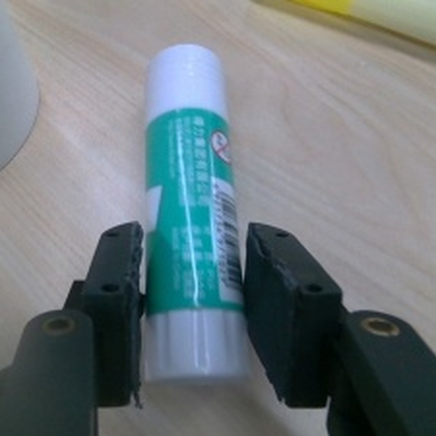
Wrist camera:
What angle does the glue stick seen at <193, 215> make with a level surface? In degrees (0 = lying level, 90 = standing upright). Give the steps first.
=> Ends: lower <199, 380>; upper <187, 44>
Axis, upper to lower (right, down, forward): [0.06, 0.90, -0.44]
Up: [0.04, -0.44, -0.90]
Result: 0°
